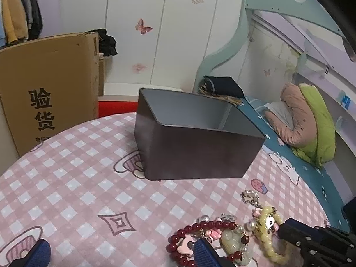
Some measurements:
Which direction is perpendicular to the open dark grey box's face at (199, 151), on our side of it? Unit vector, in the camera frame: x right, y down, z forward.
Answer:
[0.31, 0.56, -0.77]
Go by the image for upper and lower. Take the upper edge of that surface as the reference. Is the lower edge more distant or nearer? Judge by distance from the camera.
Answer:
more distant
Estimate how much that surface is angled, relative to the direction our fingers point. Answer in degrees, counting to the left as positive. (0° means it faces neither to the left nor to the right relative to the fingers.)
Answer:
-7
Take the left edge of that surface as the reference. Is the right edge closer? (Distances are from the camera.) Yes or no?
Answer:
no
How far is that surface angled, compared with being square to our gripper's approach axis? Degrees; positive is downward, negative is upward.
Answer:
37
